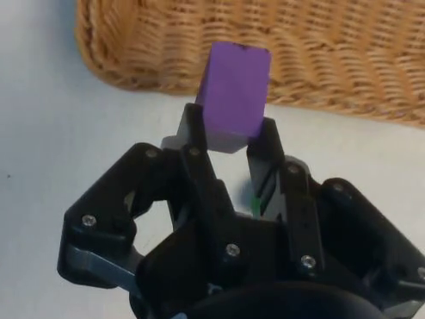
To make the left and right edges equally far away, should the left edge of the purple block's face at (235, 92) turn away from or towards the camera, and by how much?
Turn it 17 degrees away from the camera.

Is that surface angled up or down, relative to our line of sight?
Up.

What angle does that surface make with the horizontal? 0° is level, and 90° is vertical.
48 degrees.

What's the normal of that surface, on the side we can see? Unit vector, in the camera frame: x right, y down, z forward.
[0.22, -0.30, -0.93]

